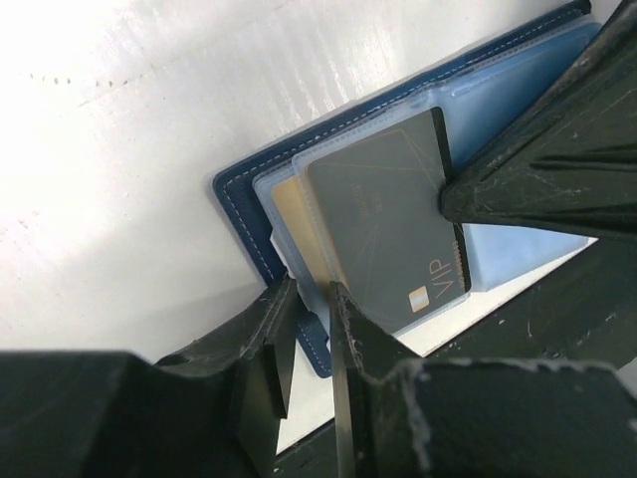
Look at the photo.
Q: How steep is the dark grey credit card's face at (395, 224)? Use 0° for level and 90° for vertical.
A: 5 degrees
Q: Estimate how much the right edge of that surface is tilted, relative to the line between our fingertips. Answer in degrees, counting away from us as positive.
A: 17
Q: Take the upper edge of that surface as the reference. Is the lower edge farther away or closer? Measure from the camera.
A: farther away
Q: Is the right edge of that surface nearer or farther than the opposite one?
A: farther
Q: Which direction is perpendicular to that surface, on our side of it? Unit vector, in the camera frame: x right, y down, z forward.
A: x=0.26, y=0.38, z=-0.89
